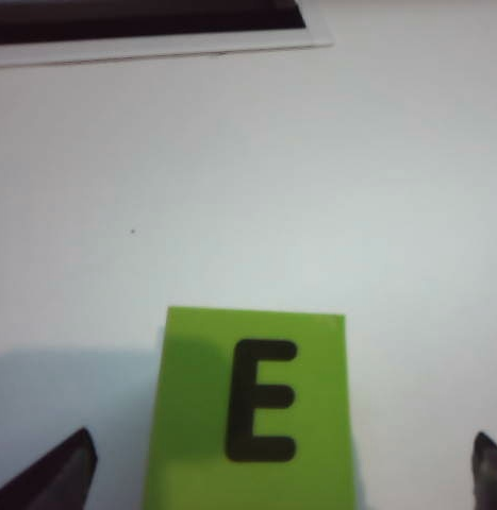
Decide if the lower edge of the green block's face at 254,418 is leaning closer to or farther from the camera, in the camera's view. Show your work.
Normal (right, down, forward): x=0.05, y=-0.48, z=-0.88
Result: Closer to the camera
